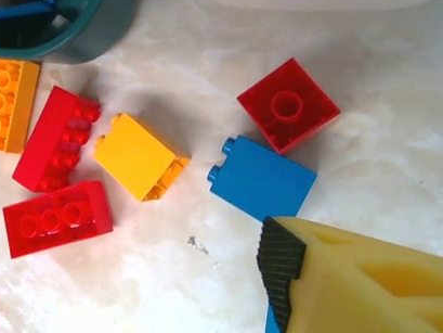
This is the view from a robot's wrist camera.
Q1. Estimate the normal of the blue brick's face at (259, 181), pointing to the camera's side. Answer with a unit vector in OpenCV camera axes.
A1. [-0.19, 0.02, -0.98]

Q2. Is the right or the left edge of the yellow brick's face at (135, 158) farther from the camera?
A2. The left edge

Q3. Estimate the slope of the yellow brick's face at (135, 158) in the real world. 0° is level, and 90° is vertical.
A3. 1 deg

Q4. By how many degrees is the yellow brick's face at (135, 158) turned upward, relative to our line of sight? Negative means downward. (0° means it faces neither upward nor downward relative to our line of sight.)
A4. 1

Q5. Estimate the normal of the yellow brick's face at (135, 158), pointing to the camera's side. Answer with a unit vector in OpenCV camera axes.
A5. [-0.20, 0.00, -0.98]

